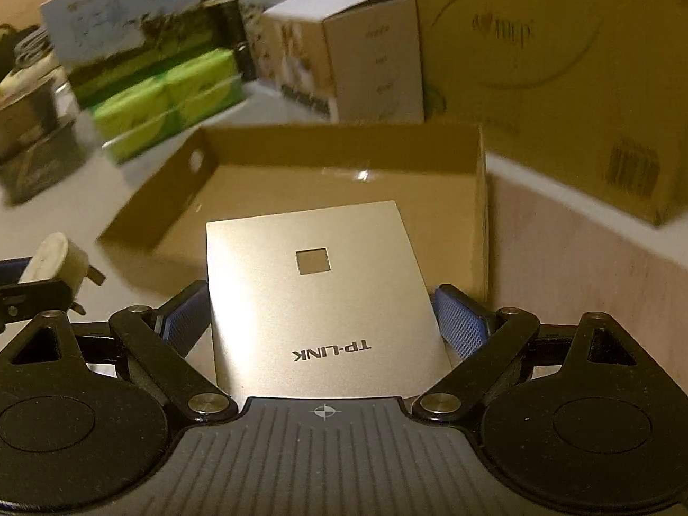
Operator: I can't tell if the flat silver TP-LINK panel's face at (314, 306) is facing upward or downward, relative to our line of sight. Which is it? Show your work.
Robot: Normal (right, down, forward): x=0.07, y=-0.51, z=-0.86
Result: upward
